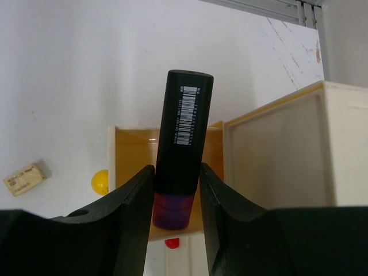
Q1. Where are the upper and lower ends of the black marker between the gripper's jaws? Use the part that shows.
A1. [193, 71] and [167, 229]

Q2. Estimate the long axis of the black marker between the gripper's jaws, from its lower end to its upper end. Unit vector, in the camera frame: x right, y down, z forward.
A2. x=0.15, y=-0.93, z=-0.34

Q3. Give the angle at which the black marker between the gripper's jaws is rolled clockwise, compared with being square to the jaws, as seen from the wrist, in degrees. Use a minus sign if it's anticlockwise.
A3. 11

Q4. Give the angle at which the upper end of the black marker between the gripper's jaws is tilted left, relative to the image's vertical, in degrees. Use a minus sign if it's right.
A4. -9

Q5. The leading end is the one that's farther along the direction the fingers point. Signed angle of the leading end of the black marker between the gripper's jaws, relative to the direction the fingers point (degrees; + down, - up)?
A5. -60

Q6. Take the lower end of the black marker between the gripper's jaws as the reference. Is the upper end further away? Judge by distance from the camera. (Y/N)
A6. N

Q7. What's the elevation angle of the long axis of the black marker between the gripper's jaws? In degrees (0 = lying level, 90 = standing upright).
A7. 30°

